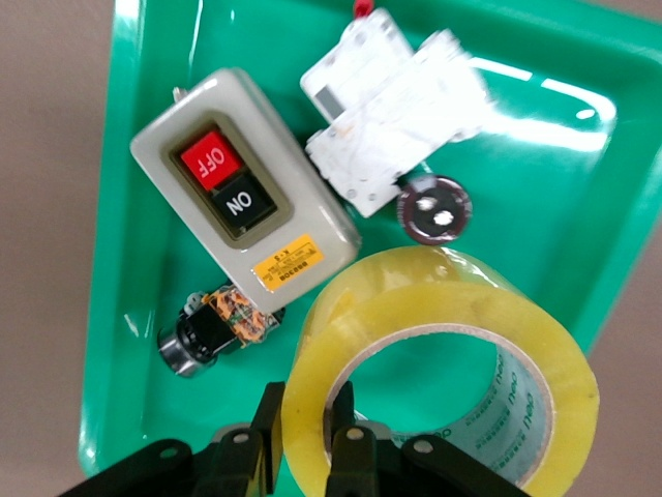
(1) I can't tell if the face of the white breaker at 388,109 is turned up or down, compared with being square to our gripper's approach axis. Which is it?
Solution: Down
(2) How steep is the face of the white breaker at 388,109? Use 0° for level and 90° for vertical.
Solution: 0°
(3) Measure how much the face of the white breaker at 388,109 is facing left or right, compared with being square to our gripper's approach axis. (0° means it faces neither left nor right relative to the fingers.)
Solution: Left by 2°
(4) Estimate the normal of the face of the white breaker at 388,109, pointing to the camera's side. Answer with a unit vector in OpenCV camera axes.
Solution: x=-0.04, y=0.30, z=-0.95
